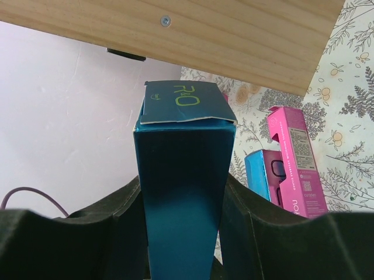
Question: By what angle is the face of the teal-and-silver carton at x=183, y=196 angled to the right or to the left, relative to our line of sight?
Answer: 9° to the right

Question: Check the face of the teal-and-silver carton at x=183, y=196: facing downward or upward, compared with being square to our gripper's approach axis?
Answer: upward

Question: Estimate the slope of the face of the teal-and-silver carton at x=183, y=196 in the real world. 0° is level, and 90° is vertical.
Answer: 81°

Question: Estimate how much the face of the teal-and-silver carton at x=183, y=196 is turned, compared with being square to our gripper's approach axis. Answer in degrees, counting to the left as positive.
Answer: -8

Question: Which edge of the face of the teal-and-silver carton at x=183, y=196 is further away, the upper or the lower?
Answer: the lower edge

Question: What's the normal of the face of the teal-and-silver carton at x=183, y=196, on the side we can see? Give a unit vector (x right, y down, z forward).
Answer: [0.12, 0.53, -0.84]

